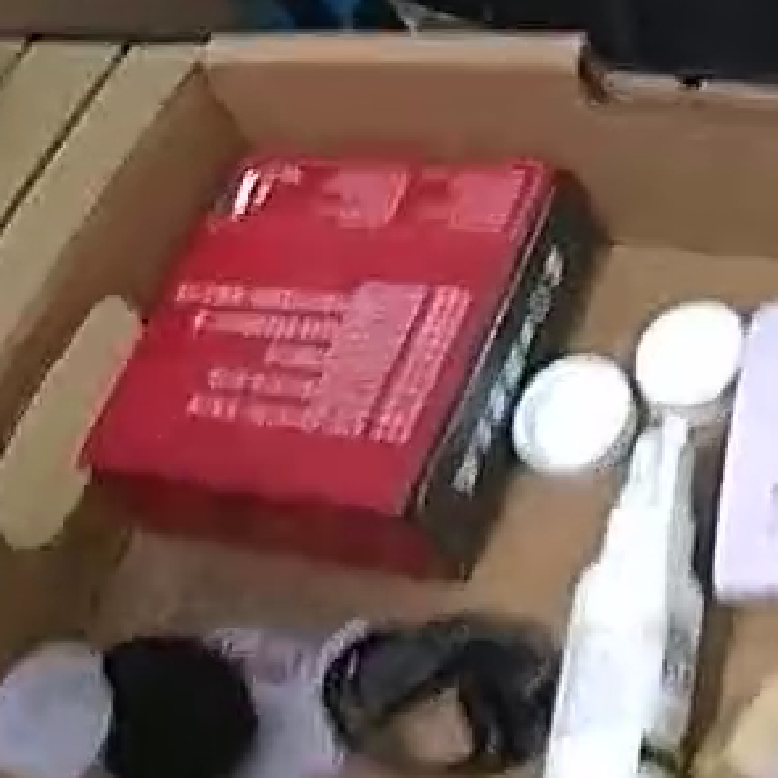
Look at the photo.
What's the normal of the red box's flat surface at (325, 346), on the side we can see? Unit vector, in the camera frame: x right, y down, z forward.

(-0.41, -0.56, -0.72)

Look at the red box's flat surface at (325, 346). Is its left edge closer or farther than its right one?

Farther.

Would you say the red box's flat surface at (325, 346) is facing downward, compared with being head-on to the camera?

No.

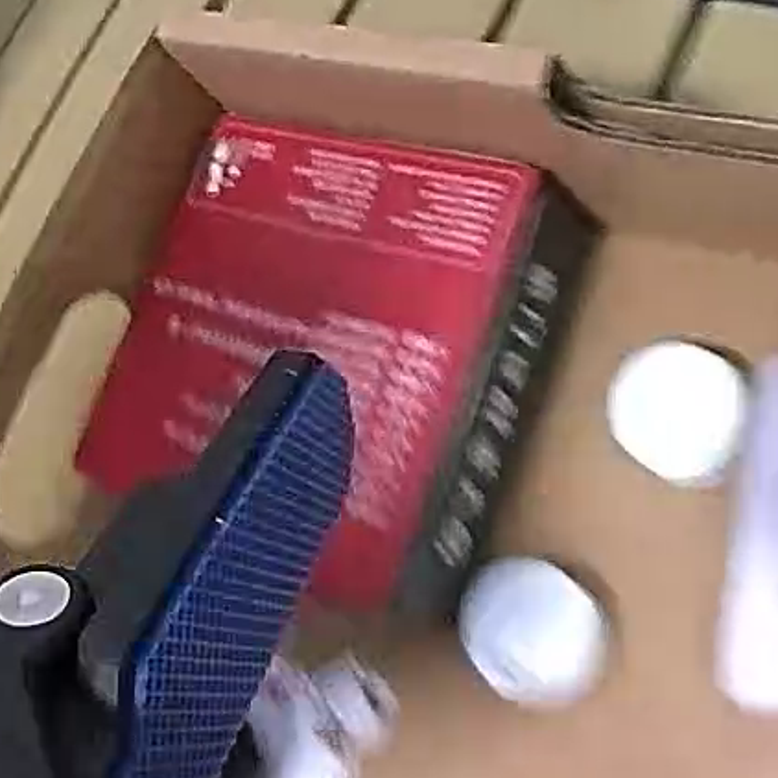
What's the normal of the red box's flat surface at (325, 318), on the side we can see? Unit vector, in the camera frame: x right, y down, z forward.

(-0.51, -0.28, -0.81)

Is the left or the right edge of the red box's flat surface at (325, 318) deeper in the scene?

Left.

